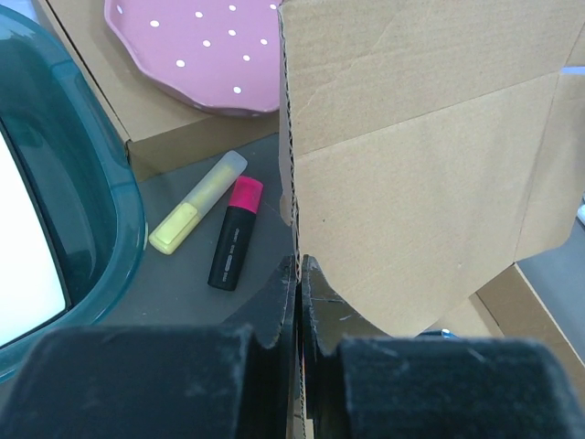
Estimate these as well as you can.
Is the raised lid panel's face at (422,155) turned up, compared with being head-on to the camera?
no
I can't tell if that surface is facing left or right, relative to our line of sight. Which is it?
right
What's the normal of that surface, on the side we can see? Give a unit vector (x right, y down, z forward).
(0.52, 0.39, -0.76)
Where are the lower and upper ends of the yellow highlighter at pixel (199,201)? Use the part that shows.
(156,249) and (241,155)
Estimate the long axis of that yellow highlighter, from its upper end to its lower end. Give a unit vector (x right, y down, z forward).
(-0.49, 0.71, -0.51)
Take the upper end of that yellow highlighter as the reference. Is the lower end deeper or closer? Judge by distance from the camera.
closer
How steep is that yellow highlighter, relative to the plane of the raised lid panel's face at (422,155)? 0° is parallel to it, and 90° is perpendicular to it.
24°
